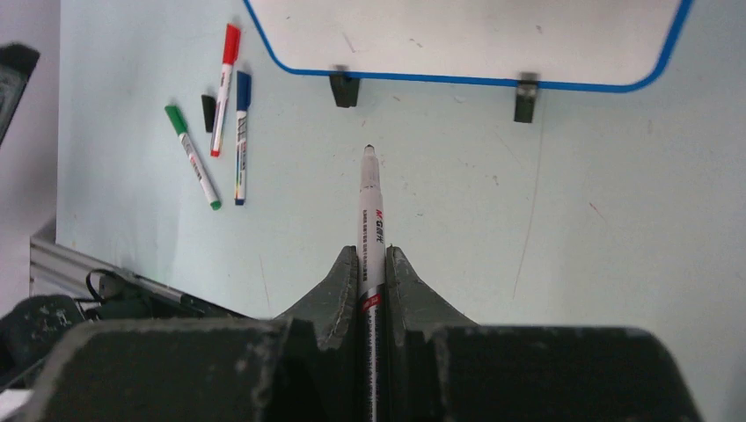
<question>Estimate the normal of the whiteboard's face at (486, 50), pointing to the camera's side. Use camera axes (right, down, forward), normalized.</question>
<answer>(-0.40, 0.77, -0.49)</answer>
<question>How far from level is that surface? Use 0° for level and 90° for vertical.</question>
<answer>49 degrees</answer>
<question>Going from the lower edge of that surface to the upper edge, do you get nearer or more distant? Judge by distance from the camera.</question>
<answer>nearer</answer>
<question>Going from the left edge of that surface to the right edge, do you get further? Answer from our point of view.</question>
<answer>no</answer>
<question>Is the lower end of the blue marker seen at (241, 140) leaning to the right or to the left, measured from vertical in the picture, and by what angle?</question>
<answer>left by 2 degrees</answer>
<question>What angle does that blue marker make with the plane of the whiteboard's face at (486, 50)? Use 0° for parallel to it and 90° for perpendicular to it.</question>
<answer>48 degrees</answer>
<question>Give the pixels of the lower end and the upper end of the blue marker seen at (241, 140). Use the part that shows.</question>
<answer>(239, 205) and (243, 72)</answer>
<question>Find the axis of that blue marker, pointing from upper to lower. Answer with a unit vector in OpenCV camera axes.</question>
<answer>(-0.06, 0.99, 0.09)</answer>
